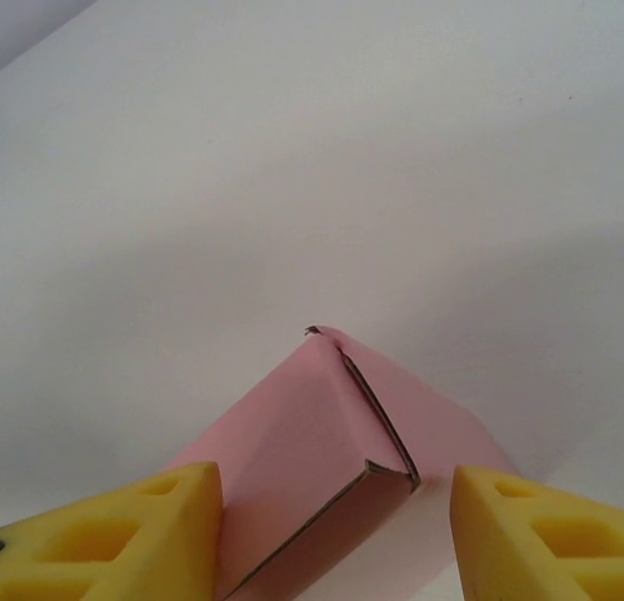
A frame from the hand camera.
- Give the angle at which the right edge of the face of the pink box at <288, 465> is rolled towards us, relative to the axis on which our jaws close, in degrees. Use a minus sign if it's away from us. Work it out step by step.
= Normal (right, down, forward): (-0.62, -0.60, -0.50)
Line between the fingertips: (1.00, -0.01, -0.06)
Result: 36
